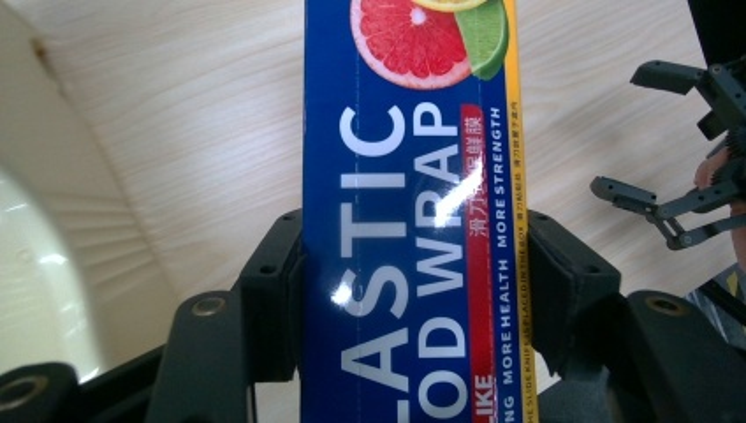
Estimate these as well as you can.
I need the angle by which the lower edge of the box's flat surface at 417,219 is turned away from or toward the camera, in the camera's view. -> 6° toward the camera
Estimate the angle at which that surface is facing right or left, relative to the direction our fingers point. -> 2° right
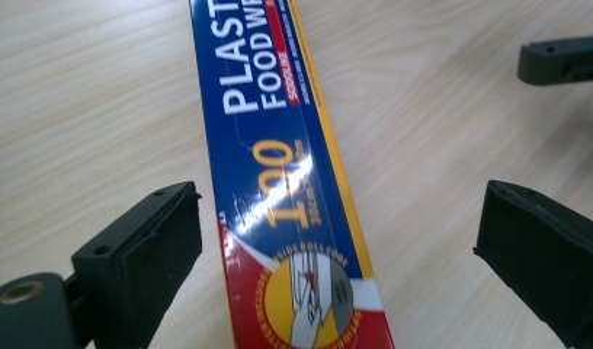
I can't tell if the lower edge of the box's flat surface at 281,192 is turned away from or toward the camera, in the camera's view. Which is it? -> Toward the camera
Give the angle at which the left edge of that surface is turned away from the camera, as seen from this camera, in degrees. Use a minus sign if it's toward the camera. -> -6
